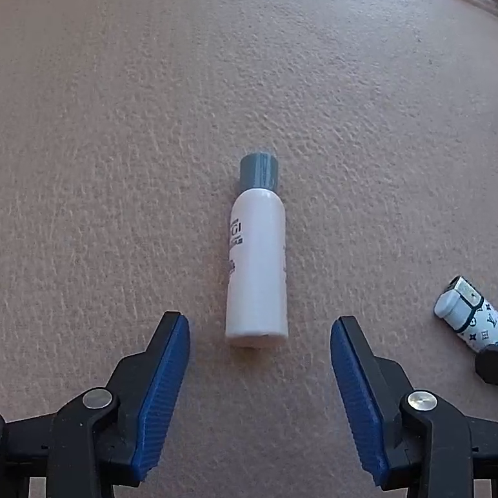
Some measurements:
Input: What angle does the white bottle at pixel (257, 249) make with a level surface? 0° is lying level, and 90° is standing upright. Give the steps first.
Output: Ends: upper (261, 151); lower (253, 347)
Axis, lower to upper (right, down, forward): (0.04, -0.89, 0.46)
Up: (0.21, -0.39, -0.90)
Result: 4°.
